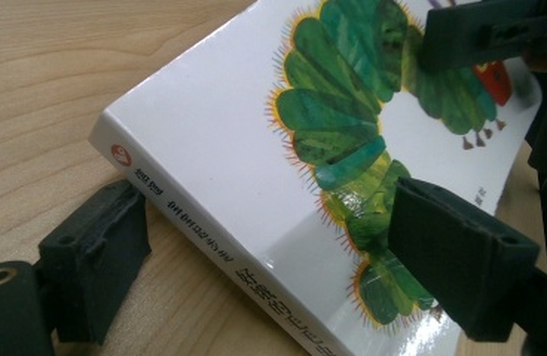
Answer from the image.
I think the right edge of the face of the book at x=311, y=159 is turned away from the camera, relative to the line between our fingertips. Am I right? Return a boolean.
true
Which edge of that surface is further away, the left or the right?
the right edge
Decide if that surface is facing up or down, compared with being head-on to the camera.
up
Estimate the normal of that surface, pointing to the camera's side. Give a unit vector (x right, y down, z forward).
[0.54, -0.22, -0.81]
